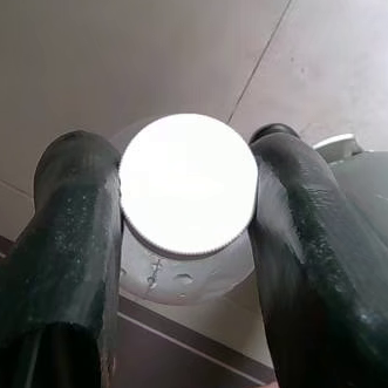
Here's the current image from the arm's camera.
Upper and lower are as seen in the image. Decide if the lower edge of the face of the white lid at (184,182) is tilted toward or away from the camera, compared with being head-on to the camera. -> toward the camera
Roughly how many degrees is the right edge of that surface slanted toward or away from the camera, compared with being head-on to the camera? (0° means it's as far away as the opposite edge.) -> 4° away from the camera
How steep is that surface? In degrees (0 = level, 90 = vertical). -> 37°
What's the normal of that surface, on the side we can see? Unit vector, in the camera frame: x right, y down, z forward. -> x=0.08, y=-0.33, z=-0.94
